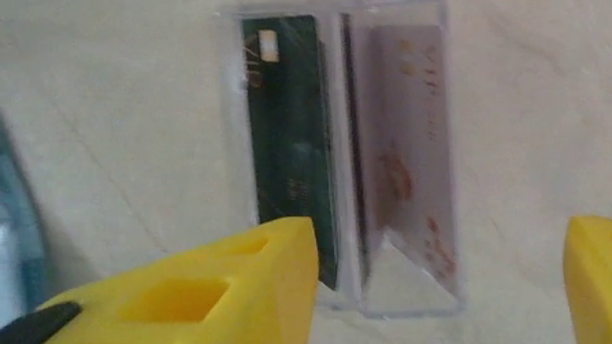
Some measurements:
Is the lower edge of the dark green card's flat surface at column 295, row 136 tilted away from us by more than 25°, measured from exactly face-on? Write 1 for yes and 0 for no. 0
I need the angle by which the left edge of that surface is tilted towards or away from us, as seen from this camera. away by 40°
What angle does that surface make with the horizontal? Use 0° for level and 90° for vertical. 33°
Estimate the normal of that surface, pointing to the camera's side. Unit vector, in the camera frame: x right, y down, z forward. (-0.61, 0.25, -0.76)
